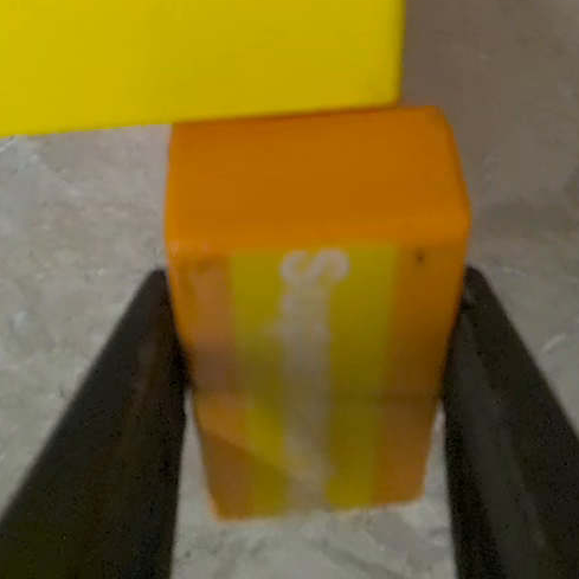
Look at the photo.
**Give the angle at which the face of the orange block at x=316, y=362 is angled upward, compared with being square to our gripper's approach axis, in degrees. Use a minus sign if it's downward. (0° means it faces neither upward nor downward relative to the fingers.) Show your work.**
Normal (right, down, forward): (0.05, 0.81, -0.59)
Fingers: (0.01, -0.80, 0.60)
Result: -1

